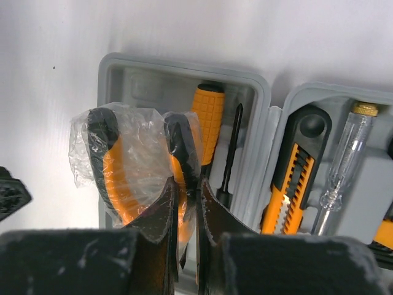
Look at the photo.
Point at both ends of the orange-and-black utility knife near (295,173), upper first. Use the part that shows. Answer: (314,105) and (276,239)
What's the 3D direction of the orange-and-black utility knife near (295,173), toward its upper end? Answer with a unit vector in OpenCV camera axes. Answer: x=0.12, y=-0.94, z=-0.32
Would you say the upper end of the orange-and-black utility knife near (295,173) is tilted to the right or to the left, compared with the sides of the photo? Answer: Right.
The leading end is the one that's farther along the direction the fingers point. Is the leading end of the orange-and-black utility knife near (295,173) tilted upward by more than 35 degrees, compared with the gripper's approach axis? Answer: Yes.
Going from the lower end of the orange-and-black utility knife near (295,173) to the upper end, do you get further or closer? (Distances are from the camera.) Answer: Closer.
